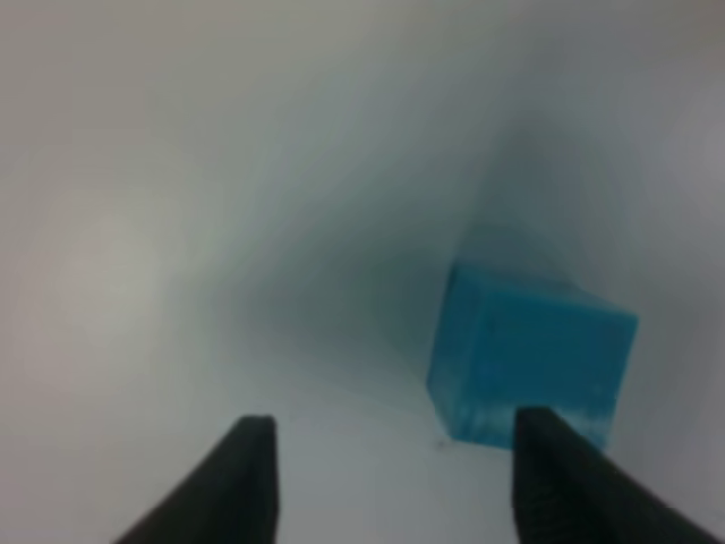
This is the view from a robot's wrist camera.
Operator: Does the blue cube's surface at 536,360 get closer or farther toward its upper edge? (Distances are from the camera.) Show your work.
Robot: Normal (right, down, forward): [0.10, 0.14, -0.98]
Result: Closer.
